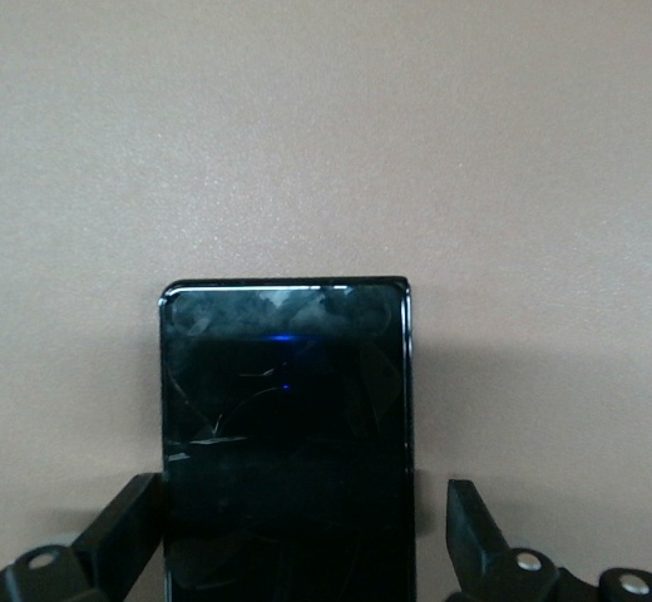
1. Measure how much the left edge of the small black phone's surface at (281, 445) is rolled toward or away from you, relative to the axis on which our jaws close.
0°
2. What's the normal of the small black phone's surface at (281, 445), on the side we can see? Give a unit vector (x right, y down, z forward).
x=-0.02, y=0.00, z=-1.00
